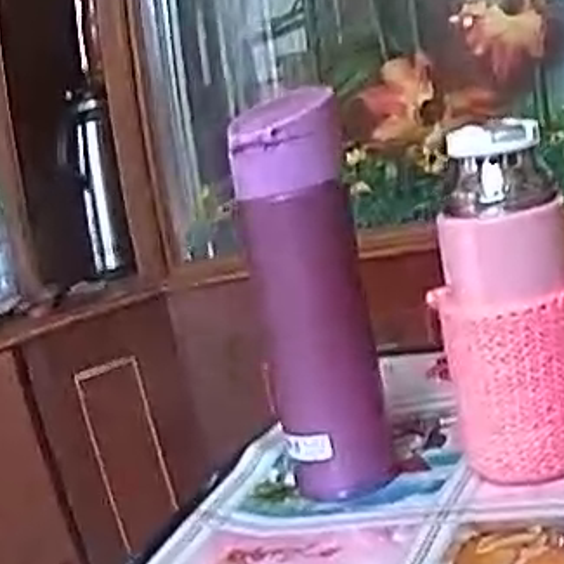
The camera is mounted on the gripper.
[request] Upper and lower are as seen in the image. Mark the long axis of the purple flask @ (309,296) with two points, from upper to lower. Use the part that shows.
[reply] (274,96) and (356,494)
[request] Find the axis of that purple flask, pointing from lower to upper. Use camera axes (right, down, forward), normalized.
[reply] [-0.23, -0.96, -0.18]
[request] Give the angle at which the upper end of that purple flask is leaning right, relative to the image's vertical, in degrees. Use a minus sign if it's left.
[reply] -12
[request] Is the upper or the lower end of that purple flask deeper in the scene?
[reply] Lower
